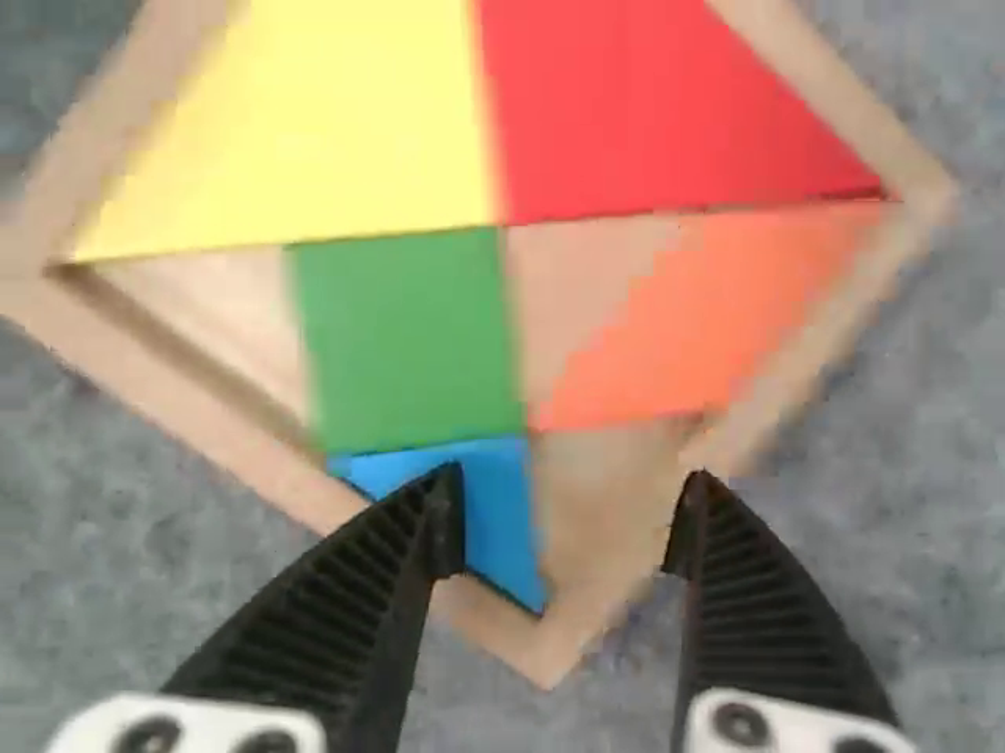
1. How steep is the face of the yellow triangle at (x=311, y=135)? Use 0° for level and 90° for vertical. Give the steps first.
Normal (right, down, forward): [0.08, 0.16, -0.98]
Up: [0.12, 0.16, -0.98]
Result: 2°.
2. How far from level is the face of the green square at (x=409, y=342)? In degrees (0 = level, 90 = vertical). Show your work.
Normal (right, down, forward): [0.07, 0.20, -0.98]
Up: [0.12, 0.16, -0.98]
Result: 4°.
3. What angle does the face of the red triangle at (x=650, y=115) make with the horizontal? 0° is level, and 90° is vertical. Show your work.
Normal (right, down, forward): [0.11, 0.16, -0.98]
Up: [0.12, 0.16, -0.98]
Result: 0°.
